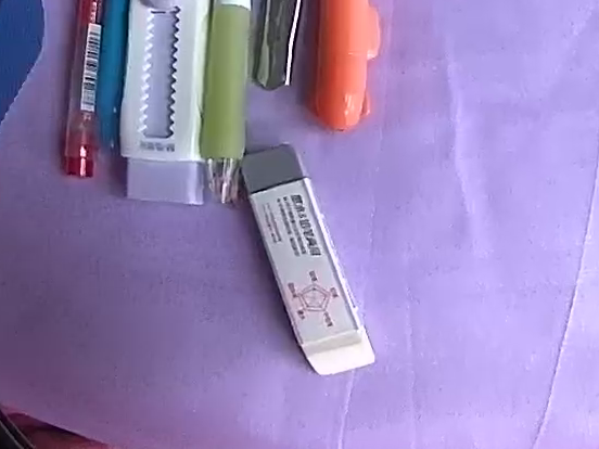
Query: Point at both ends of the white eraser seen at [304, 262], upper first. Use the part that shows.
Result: [265, 149] and [345, 372]
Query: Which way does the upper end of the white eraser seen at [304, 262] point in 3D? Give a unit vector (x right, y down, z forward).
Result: [-0.30, -0.95, 0.02]
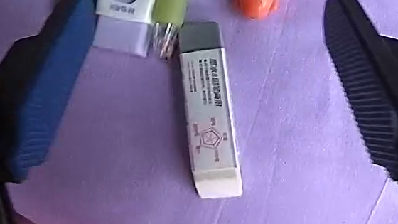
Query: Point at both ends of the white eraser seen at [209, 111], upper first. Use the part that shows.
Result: [201, 22] and [218, 198]
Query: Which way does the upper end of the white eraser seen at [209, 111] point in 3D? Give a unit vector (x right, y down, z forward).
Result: [-0.09, -1.00, 0.02]
